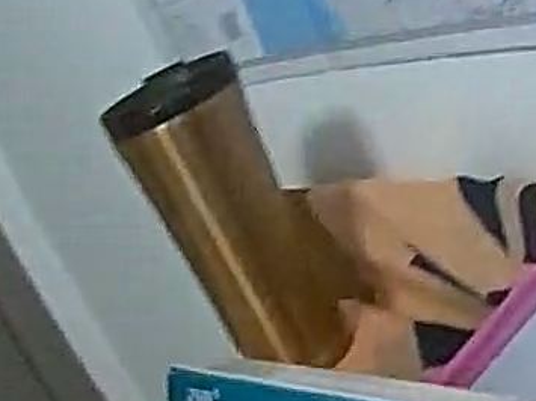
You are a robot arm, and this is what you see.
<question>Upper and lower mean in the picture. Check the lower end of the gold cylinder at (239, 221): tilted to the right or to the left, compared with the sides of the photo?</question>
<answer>Right</answer>
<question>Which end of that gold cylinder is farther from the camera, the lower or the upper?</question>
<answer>Lower</answer>
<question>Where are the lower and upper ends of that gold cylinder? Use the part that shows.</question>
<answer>(327, 368) and (155, 72)</answer>
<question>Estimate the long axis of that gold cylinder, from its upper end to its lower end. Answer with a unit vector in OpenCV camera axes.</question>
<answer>[0.45, 0.80, 0.41]</answer>
